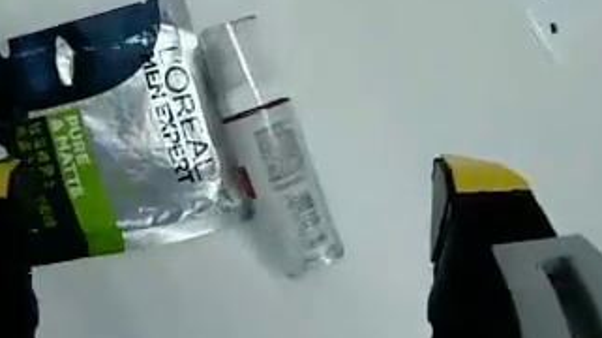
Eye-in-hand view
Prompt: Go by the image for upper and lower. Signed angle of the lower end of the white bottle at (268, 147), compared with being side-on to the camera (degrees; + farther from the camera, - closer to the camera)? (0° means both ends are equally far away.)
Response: 6

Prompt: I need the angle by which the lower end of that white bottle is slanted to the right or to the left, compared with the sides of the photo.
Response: Right by 21 deg.

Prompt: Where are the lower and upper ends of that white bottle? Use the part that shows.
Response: (315, 269) and (223, 23)

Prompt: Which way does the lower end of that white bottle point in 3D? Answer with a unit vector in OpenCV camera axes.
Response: [0.35, 0.92, 0.17]

